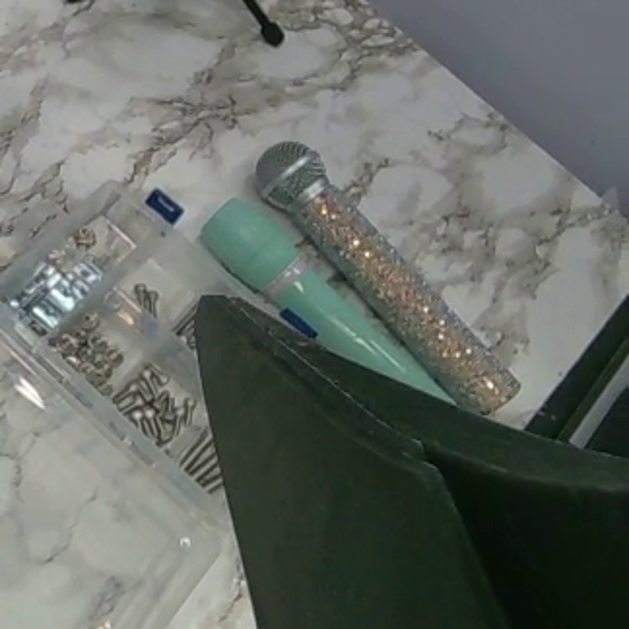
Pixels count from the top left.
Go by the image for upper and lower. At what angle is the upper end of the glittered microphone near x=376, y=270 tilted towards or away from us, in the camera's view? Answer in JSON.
{"direction": "towards", "degrees": 4}
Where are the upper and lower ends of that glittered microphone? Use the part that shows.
x=266, y=152 and x=501, y=404
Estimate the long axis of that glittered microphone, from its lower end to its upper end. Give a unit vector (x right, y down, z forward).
(-0.64, -0.77, -0.06)
